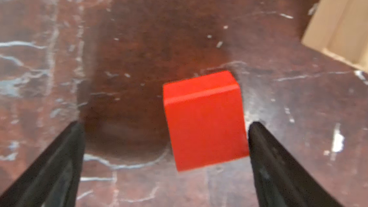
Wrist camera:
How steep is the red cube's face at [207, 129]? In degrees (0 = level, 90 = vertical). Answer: 5 deg
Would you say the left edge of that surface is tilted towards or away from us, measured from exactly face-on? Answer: Towards
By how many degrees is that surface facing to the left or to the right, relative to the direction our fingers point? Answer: 0 deg
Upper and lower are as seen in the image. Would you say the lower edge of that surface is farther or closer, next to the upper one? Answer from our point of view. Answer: Farther
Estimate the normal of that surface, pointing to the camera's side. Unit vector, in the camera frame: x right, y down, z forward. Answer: [0.08, 0.43, -0.90]
